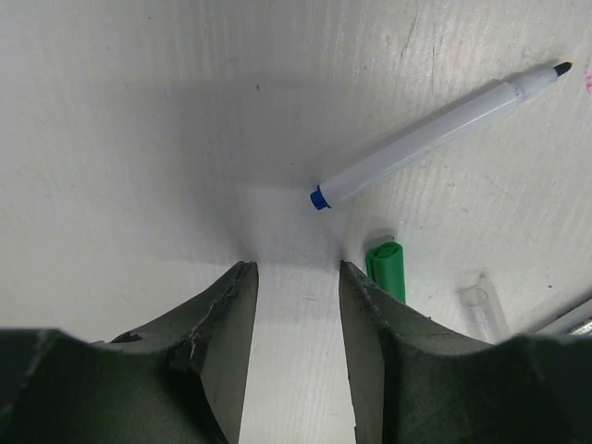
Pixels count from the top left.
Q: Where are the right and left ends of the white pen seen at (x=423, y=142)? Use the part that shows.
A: (x=571, y=63) and (x=312, y=201)
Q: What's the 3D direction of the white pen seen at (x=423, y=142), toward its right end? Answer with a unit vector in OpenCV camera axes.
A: x=0.84, y=-0.44, z=-0.30
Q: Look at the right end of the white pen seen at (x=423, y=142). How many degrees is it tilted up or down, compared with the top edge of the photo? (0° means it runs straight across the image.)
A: 28° up.
